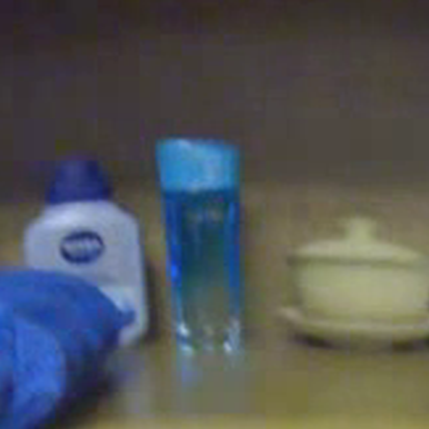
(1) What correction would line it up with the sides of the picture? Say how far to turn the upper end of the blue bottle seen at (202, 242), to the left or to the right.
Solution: turn it 3 deg right
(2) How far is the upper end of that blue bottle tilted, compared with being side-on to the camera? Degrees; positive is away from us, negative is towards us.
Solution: -7
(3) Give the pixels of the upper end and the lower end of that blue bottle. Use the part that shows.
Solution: (196, 136) and (208, 351)
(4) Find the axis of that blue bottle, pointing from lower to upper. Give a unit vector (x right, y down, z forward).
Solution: [-0.04, -1.00, -0.08]
